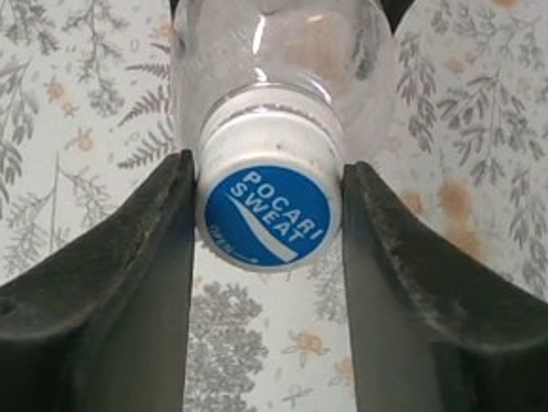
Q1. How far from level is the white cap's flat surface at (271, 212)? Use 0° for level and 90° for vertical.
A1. 50°.

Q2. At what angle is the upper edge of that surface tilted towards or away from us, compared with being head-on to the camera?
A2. 33° towards us.

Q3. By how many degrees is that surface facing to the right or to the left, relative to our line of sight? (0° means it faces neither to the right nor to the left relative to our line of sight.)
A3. 0°.

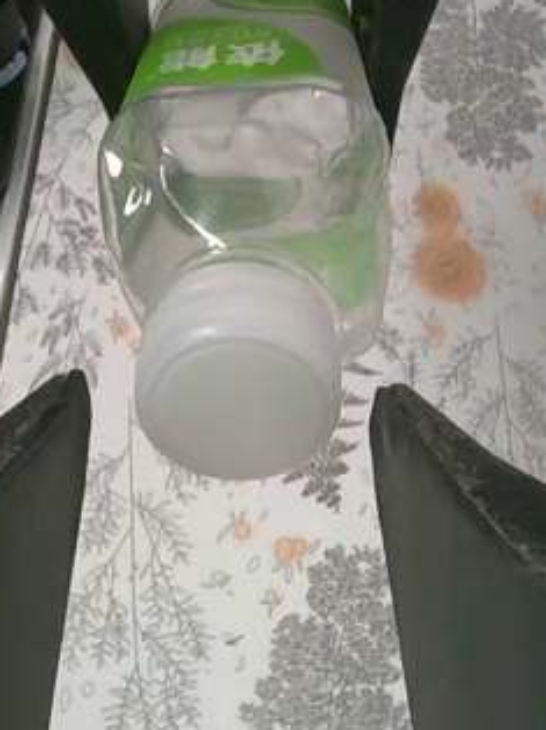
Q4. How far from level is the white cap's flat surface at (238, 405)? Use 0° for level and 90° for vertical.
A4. 58°.

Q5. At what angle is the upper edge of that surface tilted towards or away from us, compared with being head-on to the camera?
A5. 41° towards us.

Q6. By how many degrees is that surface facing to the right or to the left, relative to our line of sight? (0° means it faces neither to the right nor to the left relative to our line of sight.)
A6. 3° to the right.

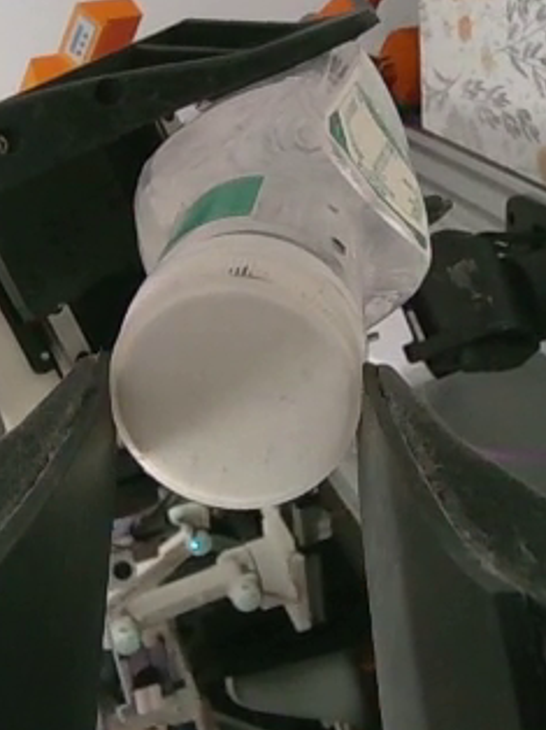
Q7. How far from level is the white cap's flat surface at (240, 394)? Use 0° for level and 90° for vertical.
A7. 67°.

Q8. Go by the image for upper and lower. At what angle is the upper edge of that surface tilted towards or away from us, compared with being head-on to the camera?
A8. 24° towards us.

